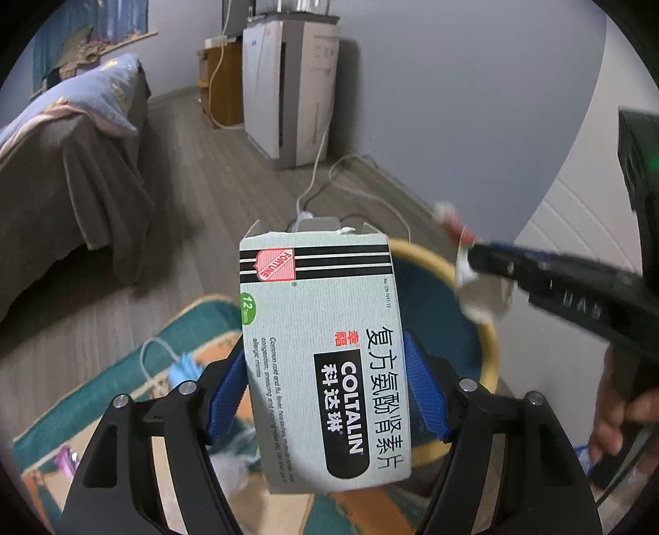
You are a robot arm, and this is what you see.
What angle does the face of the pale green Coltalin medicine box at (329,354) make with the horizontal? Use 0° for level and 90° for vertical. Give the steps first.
Normal (right, down, forward): [0.12, -0.28, -0.95]
Up: [0.10, -0.62, -0.78]
Result: 23°
